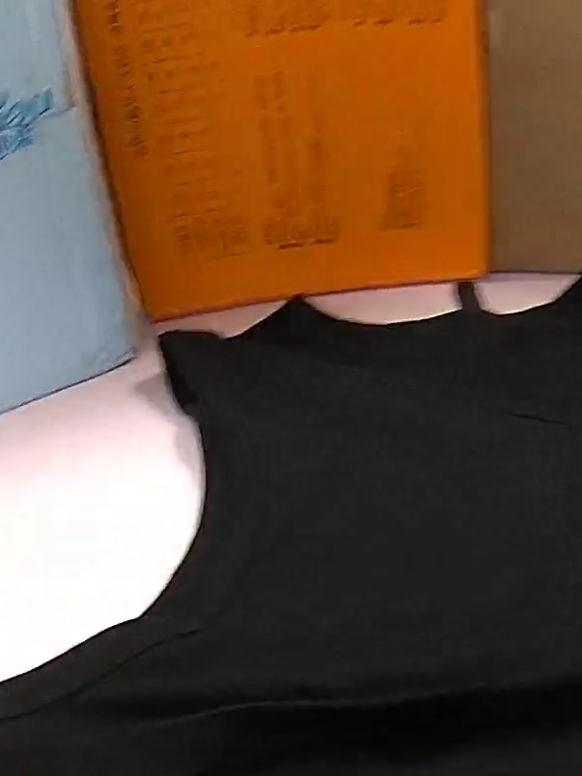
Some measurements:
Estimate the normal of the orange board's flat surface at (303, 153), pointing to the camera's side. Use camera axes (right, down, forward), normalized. x=0.07, y=0.45, z=-0.89
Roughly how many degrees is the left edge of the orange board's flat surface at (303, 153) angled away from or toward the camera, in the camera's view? 5 degrees toward the camera
